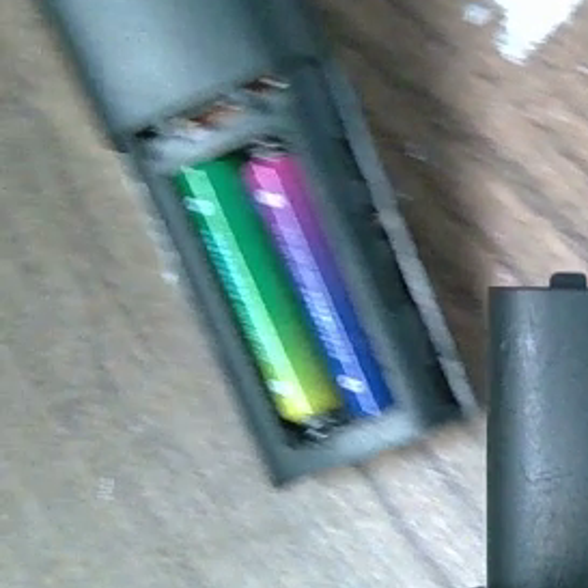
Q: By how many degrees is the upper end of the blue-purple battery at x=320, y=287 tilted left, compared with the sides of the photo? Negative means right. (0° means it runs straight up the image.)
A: 23
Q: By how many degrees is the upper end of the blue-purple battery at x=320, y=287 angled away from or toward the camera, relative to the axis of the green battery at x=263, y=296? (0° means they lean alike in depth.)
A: 1 degree away
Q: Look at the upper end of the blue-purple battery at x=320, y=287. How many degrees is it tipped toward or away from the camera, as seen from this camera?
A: 3 degrees away
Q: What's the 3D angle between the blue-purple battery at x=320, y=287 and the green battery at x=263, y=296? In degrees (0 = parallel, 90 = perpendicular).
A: 1 degree
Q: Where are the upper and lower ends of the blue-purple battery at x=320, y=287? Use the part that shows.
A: x=263, y=150 and x=374, y=416
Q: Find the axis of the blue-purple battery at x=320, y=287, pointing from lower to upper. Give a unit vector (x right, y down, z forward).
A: (-0.35, -0.93, 0.05)
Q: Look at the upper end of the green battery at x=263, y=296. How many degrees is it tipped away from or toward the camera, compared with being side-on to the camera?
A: 3 degrees away
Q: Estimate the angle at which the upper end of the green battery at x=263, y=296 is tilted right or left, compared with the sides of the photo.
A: 24 degrees left
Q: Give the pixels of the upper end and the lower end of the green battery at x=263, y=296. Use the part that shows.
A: x=203, y=162 and x=319, y=422
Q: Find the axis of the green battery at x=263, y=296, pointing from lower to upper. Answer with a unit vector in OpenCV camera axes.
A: (-0.37, -0.93, 0.04)
